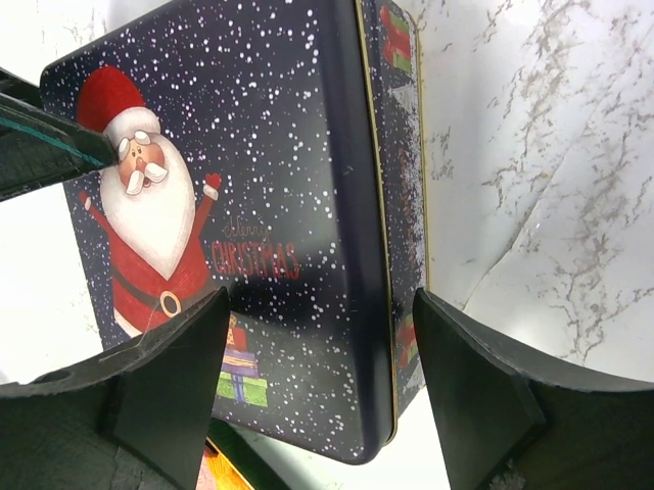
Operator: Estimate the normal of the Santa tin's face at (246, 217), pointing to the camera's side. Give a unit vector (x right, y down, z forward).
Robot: x=-0.52, y=0.22, z=-0.83
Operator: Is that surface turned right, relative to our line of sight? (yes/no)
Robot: No.
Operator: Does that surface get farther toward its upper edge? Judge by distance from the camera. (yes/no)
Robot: No.
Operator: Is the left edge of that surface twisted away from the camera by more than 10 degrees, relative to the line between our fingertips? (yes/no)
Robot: Yes.
